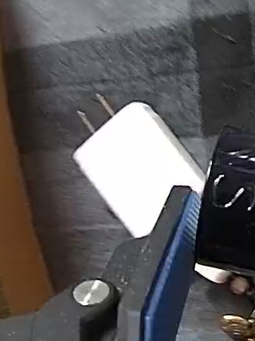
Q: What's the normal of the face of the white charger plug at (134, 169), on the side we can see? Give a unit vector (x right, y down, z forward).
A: [-0.33, 0.06, -0.94]
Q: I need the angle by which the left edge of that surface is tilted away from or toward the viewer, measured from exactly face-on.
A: away by 19°
